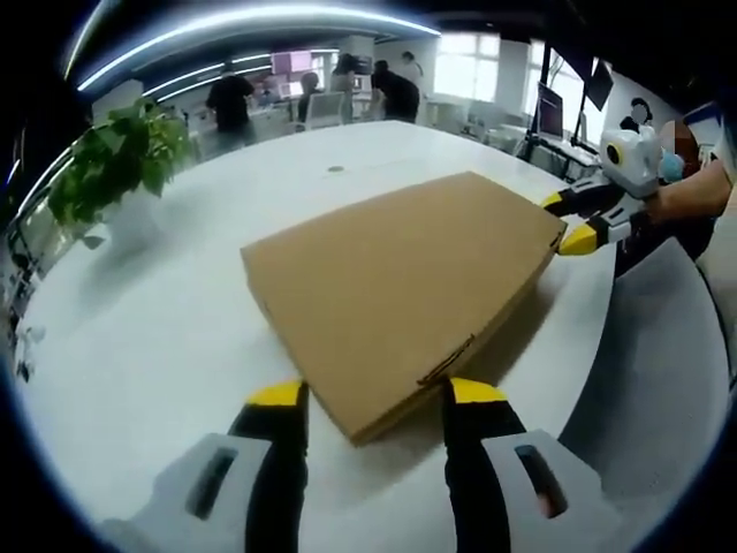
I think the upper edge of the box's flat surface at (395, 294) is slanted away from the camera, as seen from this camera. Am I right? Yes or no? Yes
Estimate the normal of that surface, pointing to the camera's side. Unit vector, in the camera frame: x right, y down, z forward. (0.00, -0.70, -0.71)
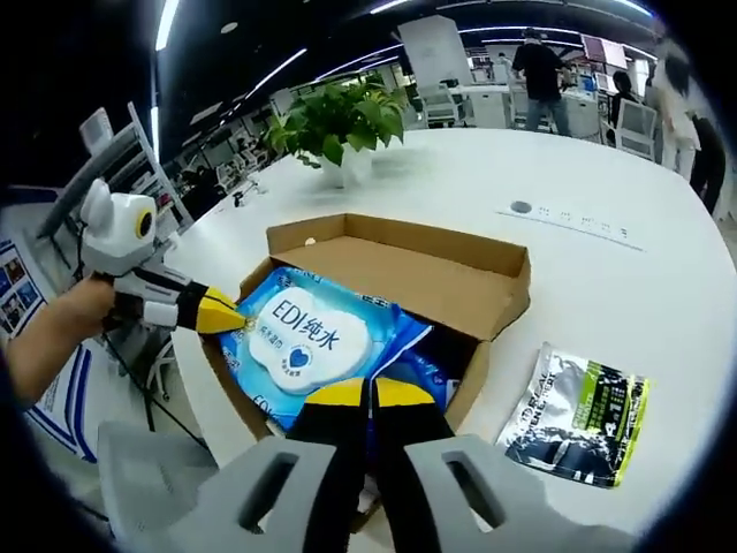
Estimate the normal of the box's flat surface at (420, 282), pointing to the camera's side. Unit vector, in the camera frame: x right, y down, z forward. (0.02, -0.93, -0.37)
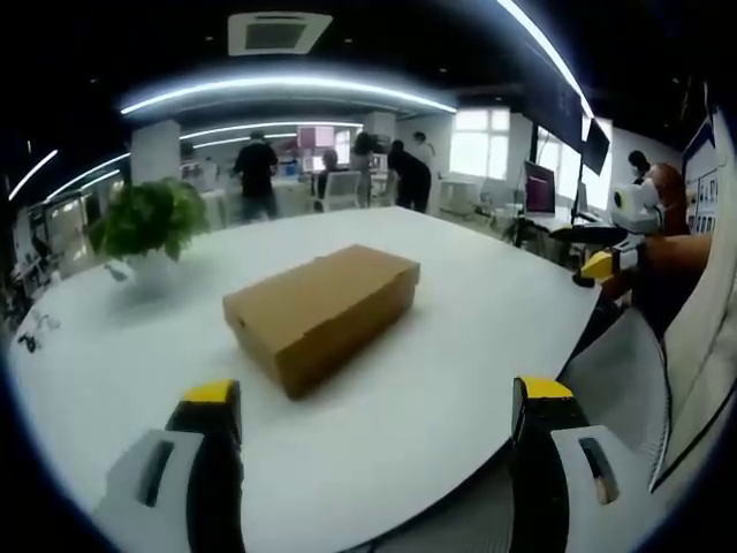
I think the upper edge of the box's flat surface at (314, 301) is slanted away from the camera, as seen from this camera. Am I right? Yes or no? Yes
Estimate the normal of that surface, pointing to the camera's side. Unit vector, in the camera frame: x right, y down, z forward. (0.03, -0.89, -0.46)
